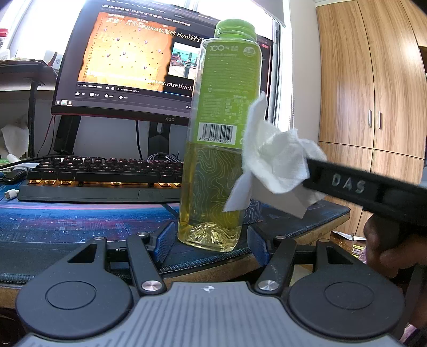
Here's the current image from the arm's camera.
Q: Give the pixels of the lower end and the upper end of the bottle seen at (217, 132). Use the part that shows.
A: (196, 247) and (238, 19)
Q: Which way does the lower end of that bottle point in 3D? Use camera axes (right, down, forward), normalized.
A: x=-0.18, y=0.97, z=0.16
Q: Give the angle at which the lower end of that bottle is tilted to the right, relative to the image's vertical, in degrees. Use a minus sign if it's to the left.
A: -10
